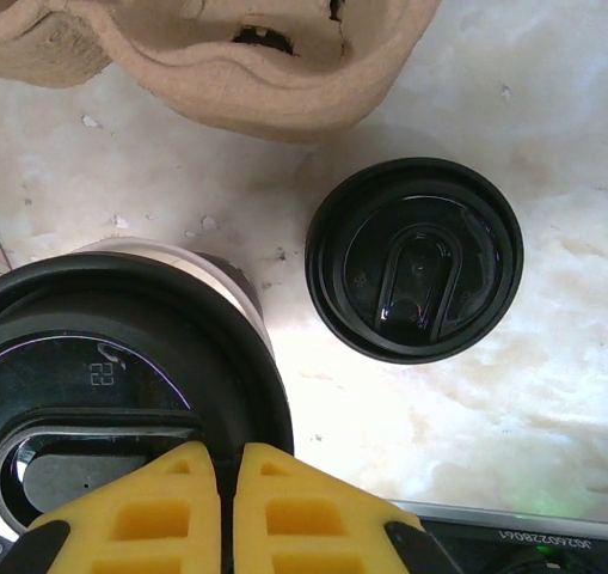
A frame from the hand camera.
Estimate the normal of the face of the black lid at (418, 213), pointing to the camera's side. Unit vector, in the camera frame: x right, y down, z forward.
[0.04, 0.19, -0.98]

